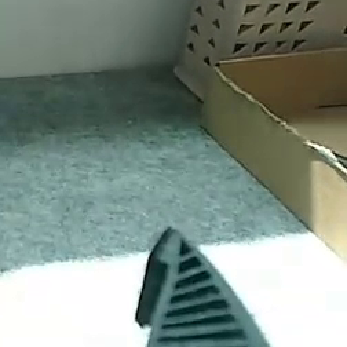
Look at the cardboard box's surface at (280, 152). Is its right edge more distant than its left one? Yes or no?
No

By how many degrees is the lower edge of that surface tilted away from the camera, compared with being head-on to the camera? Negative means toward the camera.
2

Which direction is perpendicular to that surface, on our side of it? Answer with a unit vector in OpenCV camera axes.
(-0.83, 0.04, -0.55)

